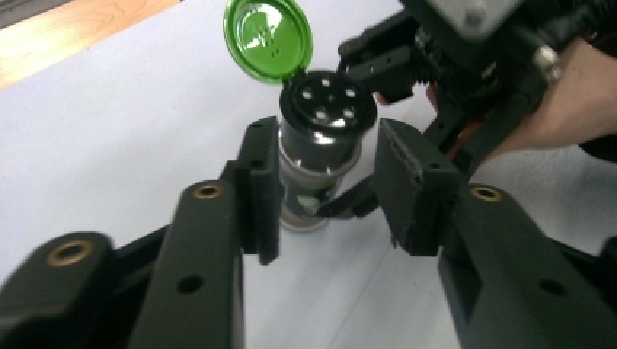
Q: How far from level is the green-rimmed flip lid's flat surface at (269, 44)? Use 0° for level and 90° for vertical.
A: 31 degrees.
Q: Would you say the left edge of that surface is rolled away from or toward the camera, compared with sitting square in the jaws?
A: Toward.
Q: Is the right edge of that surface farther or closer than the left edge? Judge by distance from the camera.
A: Farther.
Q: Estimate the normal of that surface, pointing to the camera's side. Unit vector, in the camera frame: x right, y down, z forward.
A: (0.36, -0.03, -0.93)
